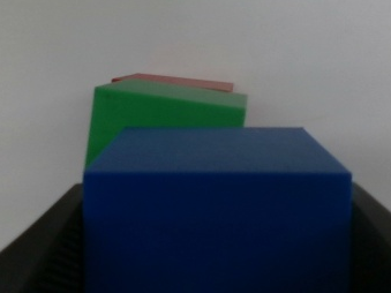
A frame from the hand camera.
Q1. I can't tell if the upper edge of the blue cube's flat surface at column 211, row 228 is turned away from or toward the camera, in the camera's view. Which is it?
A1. toward the camera

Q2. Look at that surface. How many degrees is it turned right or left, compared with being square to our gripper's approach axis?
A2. 3° right

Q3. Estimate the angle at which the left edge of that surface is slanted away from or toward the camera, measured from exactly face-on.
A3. 5° toward the camera

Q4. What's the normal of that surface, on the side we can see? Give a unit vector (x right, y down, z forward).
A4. [0.05, 0.20, -0.98]

